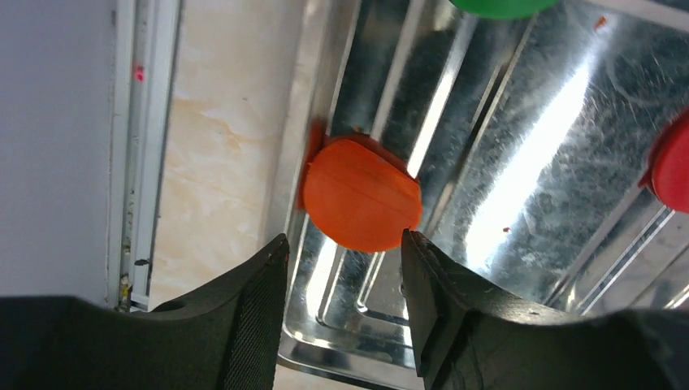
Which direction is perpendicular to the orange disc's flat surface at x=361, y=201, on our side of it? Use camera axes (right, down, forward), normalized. x=-0.11, y=0.49, z=-0.87
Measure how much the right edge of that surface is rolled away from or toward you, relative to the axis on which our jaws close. 5 degrees toward me
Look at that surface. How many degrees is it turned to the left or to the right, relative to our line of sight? 4 degrees to the left
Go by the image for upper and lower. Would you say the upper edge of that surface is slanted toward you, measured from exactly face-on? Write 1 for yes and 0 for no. 1
